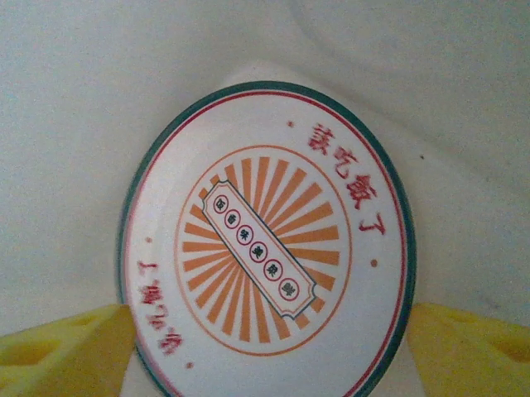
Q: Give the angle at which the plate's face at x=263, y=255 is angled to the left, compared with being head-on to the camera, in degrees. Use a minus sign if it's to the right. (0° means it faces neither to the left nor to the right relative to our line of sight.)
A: 31
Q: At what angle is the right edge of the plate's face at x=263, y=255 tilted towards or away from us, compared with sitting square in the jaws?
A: towards by 30°
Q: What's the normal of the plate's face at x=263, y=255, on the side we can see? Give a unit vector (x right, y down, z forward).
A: (-0.51, -0.15, -0.84)
